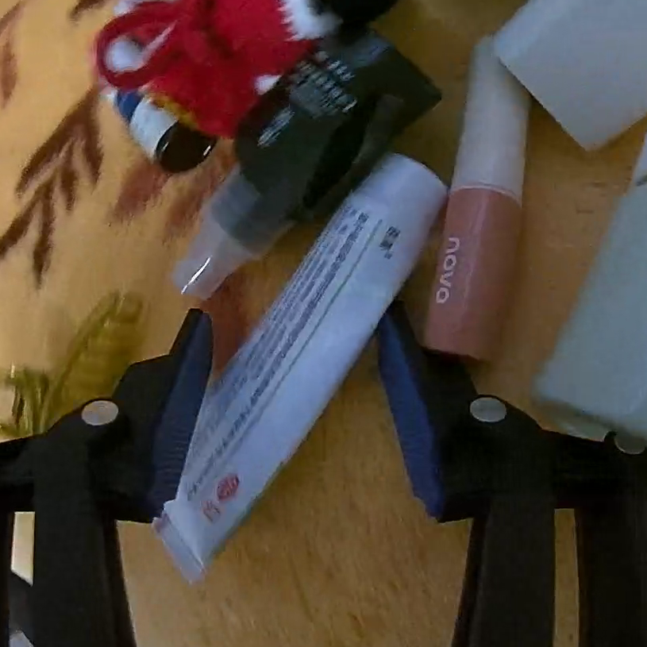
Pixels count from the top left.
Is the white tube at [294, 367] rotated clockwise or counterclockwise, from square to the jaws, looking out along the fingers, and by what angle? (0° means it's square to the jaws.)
34° CW
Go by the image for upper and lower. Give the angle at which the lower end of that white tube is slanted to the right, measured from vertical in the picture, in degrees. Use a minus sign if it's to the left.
-33
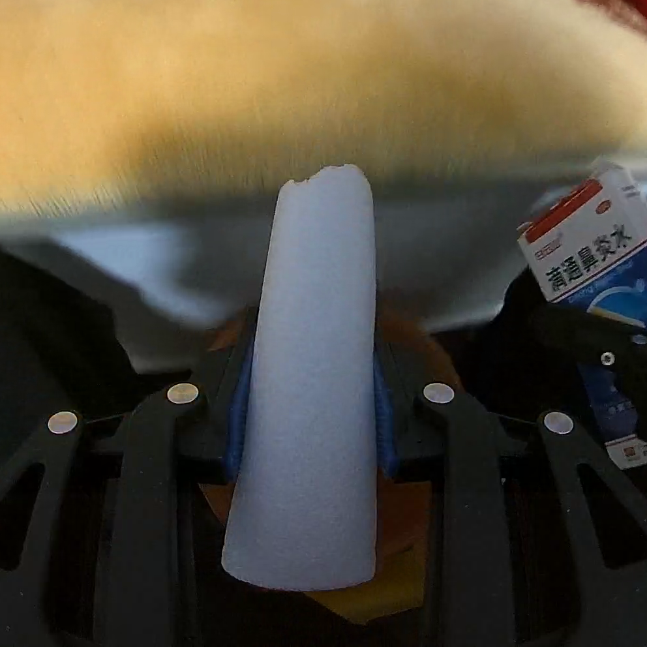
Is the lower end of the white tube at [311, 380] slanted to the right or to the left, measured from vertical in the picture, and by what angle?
3° left
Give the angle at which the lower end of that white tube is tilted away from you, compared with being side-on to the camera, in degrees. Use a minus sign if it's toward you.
-24
